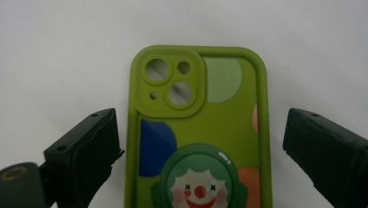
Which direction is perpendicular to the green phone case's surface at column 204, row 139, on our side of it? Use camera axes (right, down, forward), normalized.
(0.03, -0.09, -1.00)
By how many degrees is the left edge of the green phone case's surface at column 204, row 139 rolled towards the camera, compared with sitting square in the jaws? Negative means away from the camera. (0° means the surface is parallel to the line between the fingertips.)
1
